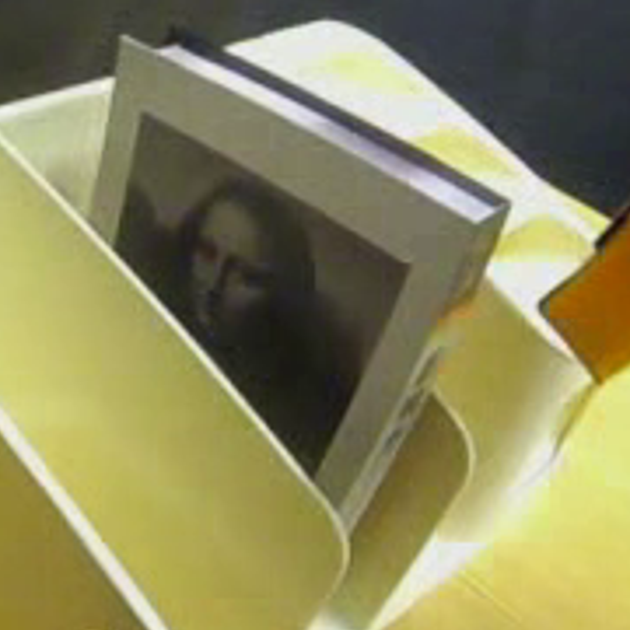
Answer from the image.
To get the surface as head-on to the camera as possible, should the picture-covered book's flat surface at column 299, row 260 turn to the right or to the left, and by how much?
Turn it to the right by 39 degrees.
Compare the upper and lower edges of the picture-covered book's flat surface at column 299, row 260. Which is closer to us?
The upper edge.
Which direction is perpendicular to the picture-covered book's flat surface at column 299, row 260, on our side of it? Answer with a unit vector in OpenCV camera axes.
x=-0.60, y=0.24, z=-0.76
